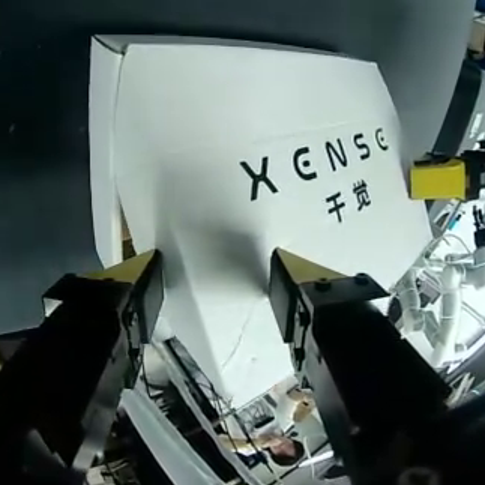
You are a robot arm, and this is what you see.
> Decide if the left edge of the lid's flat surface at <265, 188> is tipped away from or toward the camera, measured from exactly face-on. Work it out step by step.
Normal (right, down, forward): (0.60, 0.03, -0.80)
Result: Toward
